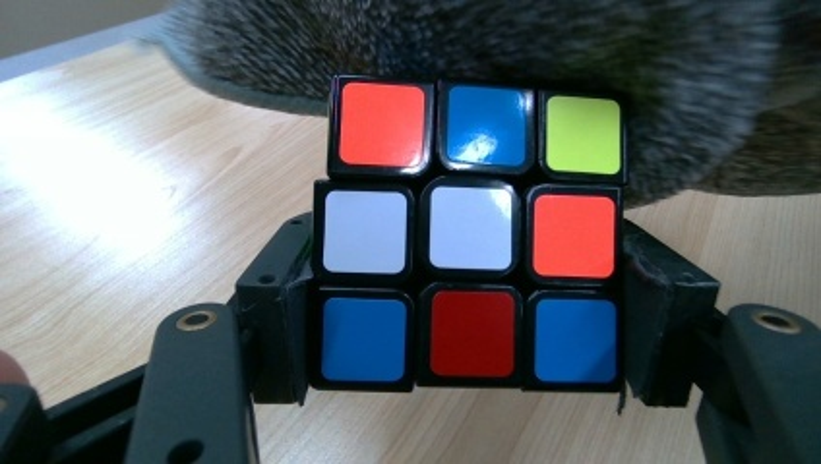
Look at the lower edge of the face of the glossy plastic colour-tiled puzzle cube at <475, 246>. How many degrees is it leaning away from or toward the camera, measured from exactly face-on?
3 degrees toward
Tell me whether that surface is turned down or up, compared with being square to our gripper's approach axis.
Up
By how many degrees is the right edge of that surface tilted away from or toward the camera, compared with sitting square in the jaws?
0 degrees
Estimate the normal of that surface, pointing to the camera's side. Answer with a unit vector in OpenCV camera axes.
(0.00, -0.08, -1.00)
